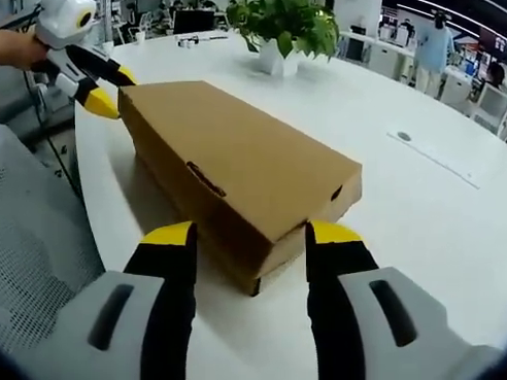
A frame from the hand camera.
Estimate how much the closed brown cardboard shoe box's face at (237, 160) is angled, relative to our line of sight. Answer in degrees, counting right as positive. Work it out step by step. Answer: Normal (right, down, forward): x=0.10, y=-0.67, z=-0.74
Result: 5
